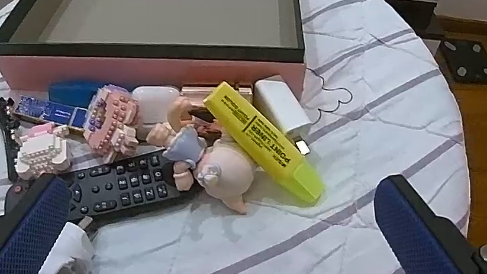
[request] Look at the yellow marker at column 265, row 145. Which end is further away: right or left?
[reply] right
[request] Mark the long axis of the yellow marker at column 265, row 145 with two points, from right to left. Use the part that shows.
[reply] column 319, row 197 and column 211, row 92
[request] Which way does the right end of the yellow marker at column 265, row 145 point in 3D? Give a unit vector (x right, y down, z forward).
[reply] x=0.71, y=0.69, z=0.17
